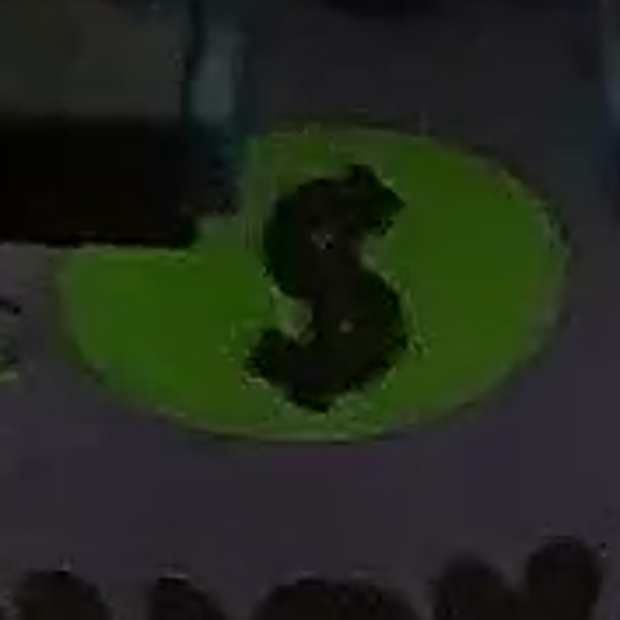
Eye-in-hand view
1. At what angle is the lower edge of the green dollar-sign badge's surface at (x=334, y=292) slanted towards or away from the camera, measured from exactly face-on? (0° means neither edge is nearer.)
away by 8°
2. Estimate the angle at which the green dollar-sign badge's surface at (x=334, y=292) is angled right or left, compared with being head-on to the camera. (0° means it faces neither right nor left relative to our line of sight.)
right by 8°
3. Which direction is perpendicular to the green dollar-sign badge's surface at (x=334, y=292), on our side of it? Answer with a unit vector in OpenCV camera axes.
[0.12, 0.14, -0.98]
